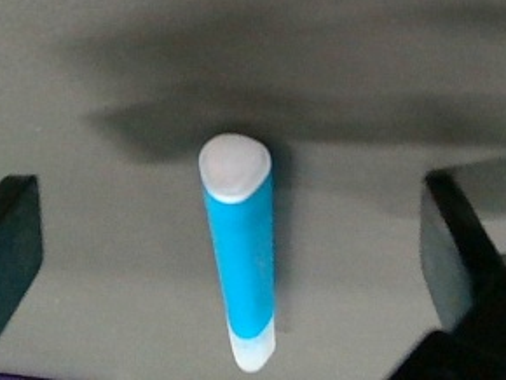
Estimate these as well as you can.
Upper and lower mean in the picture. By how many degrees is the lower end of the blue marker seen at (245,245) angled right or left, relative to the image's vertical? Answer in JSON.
{"direction": "right", "degrees": 6}
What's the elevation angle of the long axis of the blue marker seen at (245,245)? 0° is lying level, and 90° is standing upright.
1 degree
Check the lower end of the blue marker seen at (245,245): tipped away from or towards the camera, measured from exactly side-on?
away
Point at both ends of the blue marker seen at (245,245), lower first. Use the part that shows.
(257,371) and (233,132)
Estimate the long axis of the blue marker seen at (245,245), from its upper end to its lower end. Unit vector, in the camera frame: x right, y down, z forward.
x=0.04, y=0.48, z=0.88
